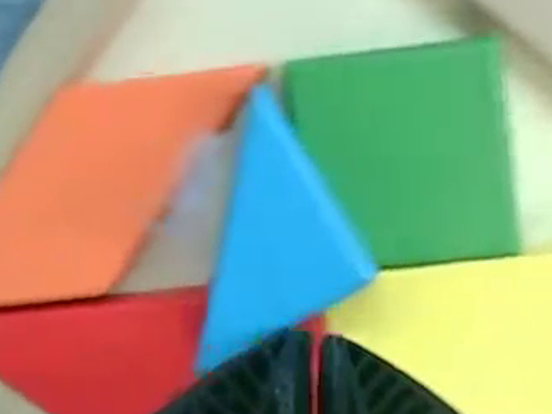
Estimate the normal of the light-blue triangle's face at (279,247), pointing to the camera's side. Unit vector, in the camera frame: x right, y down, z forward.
(-0.37, 0.11, -0.92)

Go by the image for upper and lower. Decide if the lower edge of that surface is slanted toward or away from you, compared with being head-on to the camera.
away from me

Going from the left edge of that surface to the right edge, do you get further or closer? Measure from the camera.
closer

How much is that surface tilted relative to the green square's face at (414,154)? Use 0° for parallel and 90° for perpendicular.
12 degrees

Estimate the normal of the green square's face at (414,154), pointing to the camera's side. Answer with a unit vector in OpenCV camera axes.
(-0.17, 0.14, -0.98)

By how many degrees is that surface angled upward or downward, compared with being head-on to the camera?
4 degrees downward

